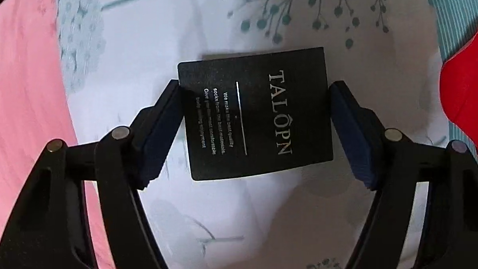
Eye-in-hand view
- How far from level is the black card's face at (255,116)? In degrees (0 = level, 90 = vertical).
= 6°
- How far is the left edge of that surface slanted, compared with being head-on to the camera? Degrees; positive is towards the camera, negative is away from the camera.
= 6
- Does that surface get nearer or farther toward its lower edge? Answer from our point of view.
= Farther
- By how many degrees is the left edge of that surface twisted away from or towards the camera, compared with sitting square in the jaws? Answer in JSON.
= {"direction": "towards", "degrees": 4}
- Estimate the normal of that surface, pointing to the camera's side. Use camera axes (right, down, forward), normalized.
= [0.03, 0.25, -0.97]
